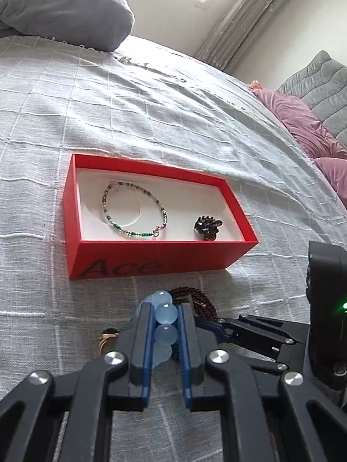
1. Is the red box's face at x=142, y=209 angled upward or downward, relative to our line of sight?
Up.
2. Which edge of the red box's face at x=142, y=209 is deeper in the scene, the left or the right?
Right.
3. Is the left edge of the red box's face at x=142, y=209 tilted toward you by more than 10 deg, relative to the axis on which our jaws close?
Yep.
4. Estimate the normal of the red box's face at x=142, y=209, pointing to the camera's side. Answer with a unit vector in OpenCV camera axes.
x=0.48, y=-0.48, z=-0.73
